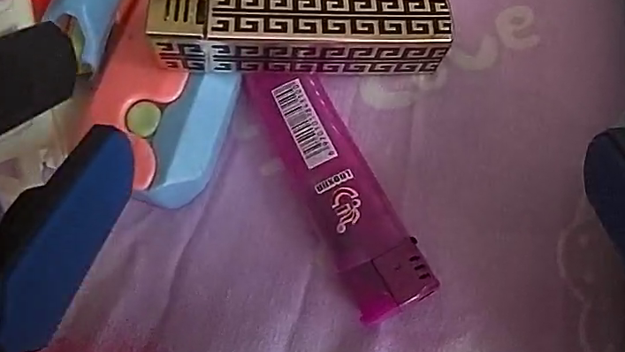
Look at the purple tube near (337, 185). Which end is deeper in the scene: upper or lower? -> The upper end
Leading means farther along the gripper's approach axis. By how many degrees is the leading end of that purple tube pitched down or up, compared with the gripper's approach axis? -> Up by 31 degrees
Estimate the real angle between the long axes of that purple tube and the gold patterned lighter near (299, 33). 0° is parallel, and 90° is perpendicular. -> 68 degrees
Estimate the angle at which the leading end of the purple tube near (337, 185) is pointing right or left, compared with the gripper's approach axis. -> Left by 30 degrees
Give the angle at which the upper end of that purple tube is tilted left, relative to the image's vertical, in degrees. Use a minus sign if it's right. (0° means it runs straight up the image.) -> 29
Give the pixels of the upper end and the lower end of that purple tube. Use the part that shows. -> (272, 60) and (406, 306)
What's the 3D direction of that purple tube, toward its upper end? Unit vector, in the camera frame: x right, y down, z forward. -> x=-0.41, y=-0.83, z=0.38
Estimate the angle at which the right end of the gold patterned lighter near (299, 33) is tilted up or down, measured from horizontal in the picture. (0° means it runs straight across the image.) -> Down by 2 degrees
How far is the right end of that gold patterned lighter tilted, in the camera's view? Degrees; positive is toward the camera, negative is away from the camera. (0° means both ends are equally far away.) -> -4
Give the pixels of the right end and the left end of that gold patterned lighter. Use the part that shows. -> (452, 37) and (146, 25)
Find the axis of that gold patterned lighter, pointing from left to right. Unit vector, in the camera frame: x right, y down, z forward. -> x=1.00, y=0.00, z=0.10
